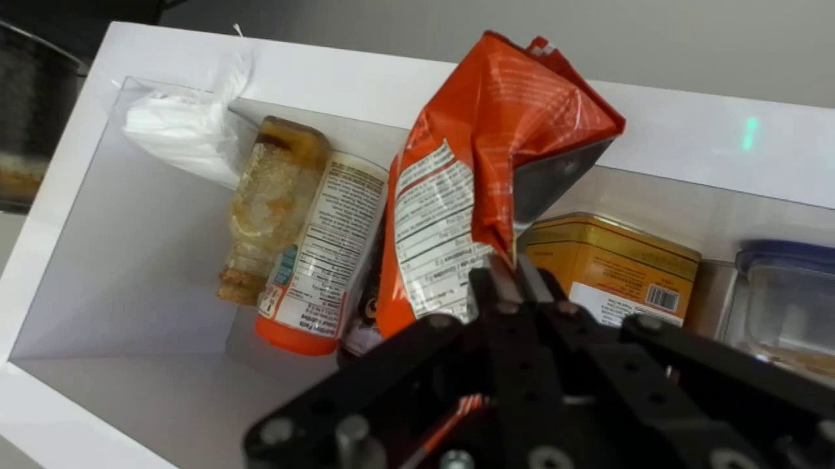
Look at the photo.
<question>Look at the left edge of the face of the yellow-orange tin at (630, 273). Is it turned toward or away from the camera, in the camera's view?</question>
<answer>toward</answer>
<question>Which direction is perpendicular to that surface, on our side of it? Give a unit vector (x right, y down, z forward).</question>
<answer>[0.11, -0.08, -0.99]</answer>
